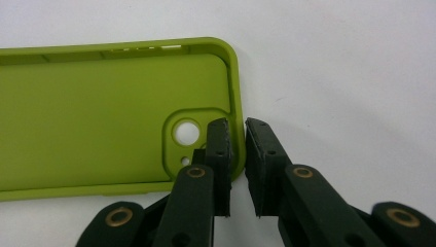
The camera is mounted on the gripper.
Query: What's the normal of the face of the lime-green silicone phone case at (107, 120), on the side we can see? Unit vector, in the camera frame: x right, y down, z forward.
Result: [-0.01, -0.21, -0.98]
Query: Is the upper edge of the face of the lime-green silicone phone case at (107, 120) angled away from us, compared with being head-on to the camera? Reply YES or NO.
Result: YES
